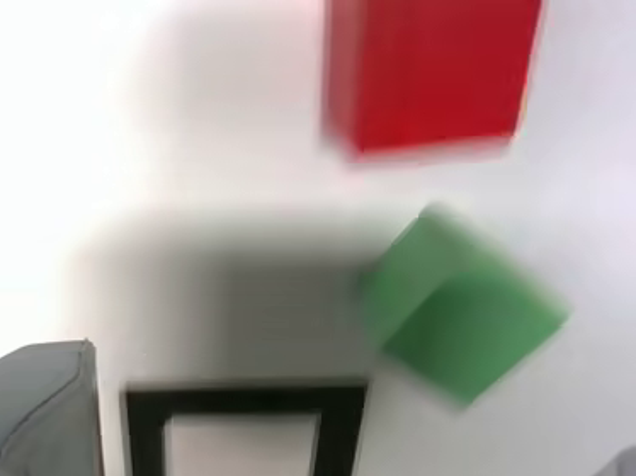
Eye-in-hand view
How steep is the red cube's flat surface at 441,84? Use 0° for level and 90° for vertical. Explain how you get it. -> Normal (right, down, forward): x=0.16, y=0.35, z=-0.92
Up: x=0.18, y=0.38, z=-0.91
Result: 2 deg.
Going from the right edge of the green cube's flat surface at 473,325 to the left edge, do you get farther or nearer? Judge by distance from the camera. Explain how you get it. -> Normal (right, down, forward): x=0.17, y=0.37, z=-0.91
Result: Nearer.
